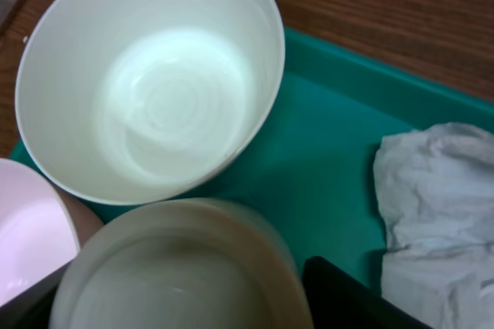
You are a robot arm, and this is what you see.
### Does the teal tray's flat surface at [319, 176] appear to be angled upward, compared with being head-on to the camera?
yes

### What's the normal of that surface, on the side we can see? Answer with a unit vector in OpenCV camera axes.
x=-0.09, y=-0.20, z=-0.97

